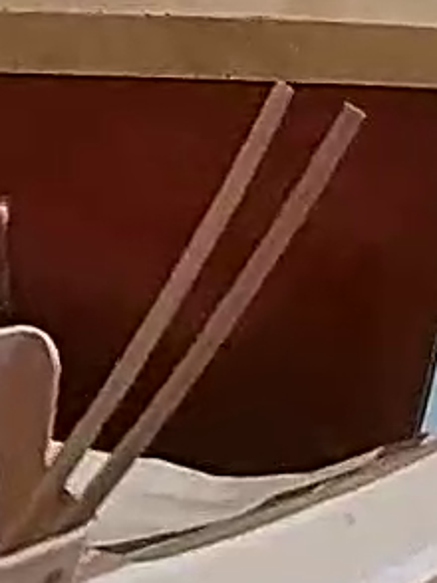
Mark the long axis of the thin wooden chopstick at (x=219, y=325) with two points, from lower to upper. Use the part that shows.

(x=63, y=532) and (x=355, y=106)

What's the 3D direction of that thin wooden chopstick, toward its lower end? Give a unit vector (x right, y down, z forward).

[-0.58, 0.81, -0.01]

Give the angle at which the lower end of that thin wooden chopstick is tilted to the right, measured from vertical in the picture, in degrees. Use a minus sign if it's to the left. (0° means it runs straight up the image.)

-34

